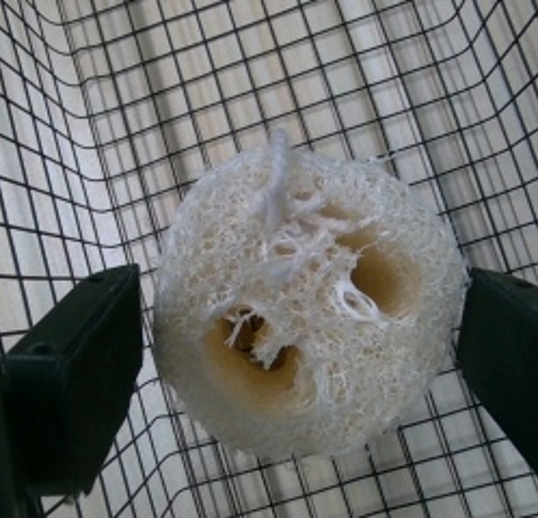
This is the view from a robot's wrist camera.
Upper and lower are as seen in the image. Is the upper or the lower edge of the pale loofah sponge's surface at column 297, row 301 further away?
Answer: lower
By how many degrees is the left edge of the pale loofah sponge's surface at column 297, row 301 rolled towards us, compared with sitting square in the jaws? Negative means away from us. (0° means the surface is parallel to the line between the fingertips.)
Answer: 1
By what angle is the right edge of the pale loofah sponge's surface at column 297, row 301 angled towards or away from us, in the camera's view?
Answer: 7 deg away
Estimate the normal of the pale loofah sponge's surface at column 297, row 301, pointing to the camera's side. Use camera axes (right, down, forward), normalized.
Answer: [0.06, 0.21, -0.98]
